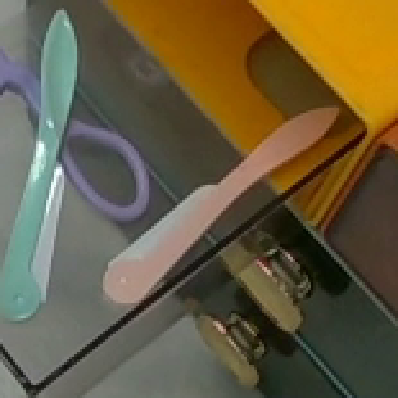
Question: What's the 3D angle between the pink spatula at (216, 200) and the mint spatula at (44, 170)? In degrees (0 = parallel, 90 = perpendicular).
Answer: 42 degrees.

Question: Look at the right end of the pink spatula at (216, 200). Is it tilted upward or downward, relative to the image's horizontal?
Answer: Upward.

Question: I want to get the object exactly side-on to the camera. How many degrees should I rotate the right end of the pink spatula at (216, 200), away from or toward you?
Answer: Turn it 23 degrees toward me.

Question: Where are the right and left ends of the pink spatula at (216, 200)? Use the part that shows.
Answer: (332, 103) and (104, 294)

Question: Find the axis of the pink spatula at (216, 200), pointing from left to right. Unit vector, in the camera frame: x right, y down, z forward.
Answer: x=0.71, y=-0.59, z=0.38

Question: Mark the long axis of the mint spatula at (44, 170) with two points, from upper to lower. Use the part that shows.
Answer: (70, 12) and (20, 322)

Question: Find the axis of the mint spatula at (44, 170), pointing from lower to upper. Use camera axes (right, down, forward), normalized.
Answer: x=0.13, y=-0.97, z=0.21

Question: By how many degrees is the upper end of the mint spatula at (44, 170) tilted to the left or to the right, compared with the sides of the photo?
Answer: 9 degrees to the right.

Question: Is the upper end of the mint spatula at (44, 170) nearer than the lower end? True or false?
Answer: False.

